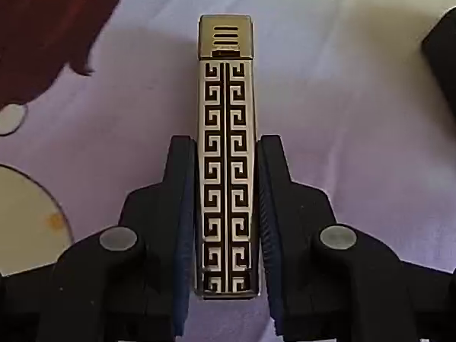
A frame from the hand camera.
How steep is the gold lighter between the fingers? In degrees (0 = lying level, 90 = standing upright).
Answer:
1 deg
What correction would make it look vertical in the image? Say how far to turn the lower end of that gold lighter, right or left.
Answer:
0 deg
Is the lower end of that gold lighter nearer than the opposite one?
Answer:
yes
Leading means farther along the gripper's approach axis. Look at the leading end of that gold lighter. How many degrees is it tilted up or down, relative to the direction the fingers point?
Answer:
42 deg up
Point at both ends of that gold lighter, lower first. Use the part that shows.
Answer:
x=228, y=298 and x=226, y=15
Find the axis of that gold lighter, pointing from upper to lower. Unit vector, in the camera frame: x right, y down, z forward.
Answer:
x=0.01, y=0.96, z=-0.26
